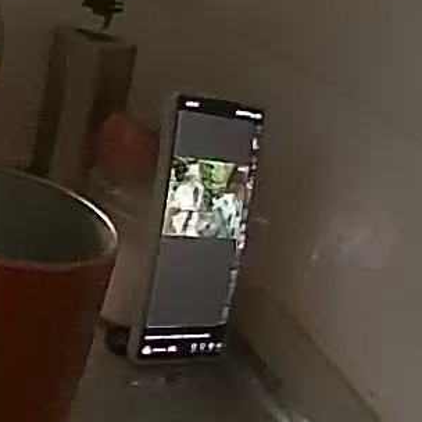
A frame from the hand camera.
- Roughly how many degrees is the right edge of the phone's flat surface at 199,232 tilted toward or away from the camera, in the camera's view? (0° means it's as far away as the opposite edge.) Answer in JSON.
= {"direction": "away", "degrees": 41}
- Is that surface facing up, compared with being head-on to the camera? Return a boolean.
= false
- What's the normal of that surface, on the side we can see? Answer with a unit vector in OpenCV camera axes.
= (0.64, 0.26, -0.72)
